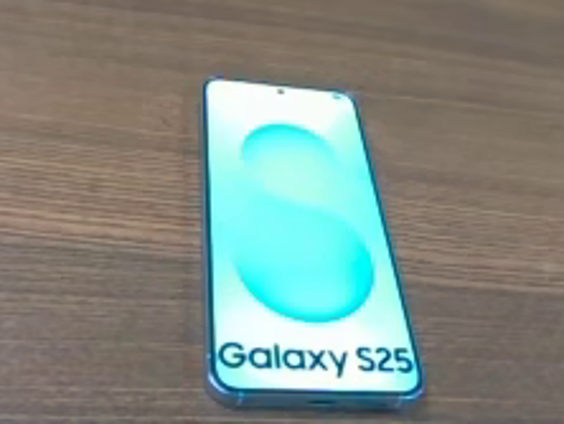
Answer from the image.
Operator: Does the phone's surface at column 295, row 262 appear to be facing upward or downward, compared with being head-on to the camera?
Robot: upward
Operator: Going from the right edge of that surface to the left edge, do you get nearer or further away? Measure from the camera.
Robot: nearer
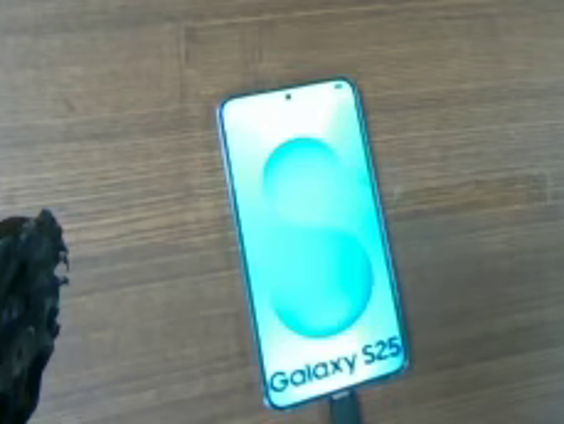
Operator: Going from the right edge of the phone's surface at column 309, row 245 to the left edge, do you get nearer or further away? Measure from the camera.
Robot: nearer
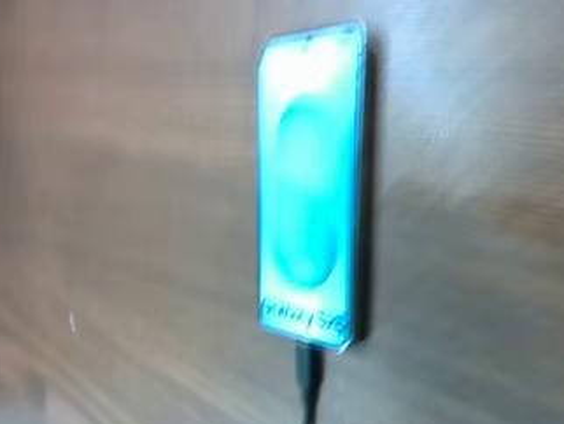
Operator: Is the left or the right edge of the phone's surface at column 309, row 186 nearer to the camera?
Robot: the right edge
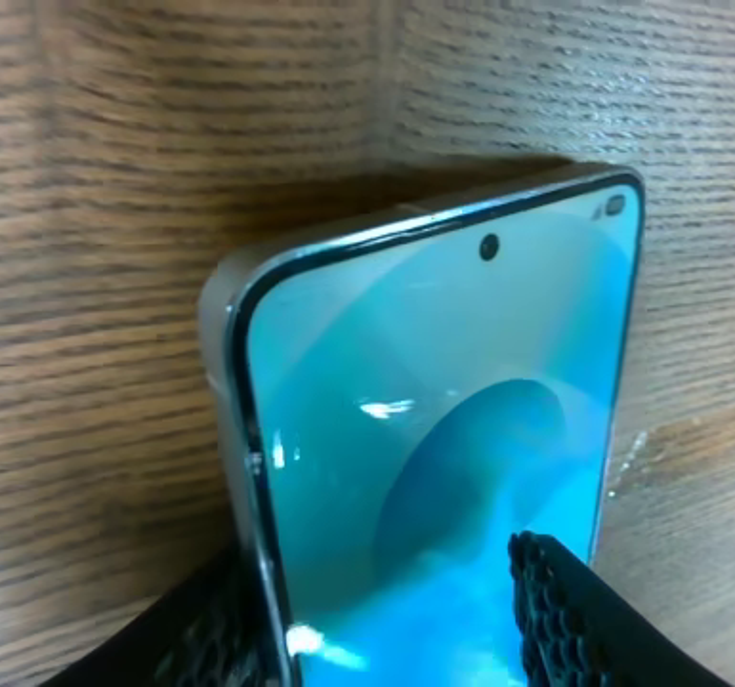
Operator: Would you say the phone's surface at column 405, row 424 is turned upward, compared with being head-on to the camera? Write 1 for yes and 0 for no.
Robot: 0
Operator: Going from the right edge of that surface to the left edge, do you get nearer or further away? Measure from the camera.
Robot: nearer
